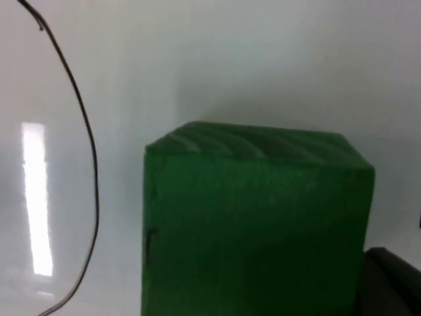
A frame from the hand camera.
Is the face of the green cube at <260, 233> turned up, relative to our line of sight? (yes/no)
no

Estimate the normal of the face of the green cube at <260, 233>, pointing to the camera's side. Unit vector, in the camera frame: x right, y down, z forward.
[-0.20, 0.18, -0.96]

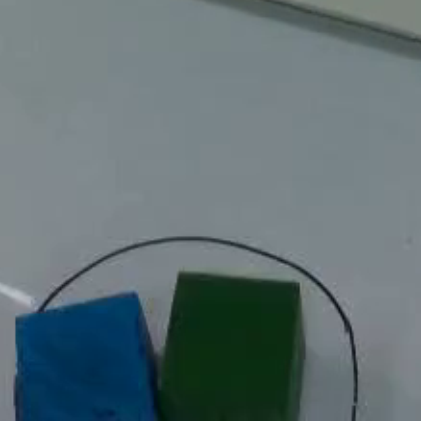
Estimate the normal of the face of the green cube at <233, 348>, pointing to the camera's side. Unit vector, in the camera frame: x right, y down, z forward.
[-0.10, -0.53, -0.84]

